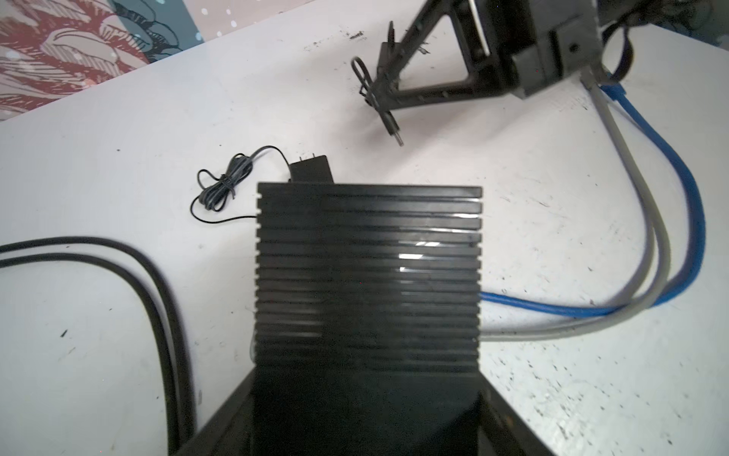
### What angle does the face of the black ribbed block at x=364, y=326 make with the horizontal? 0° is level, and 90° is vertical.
30°

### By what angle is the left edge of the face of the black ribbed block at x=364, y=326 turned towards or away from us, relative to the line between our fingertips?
Away from us by 2°

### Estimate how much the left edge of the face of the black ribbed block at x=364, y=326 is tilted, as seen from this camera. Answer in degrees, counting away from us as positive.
1

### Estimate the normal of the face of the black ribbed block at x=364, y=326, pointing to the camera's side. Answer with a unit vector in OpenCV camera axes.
[-0.01, 0.00, -1.00]

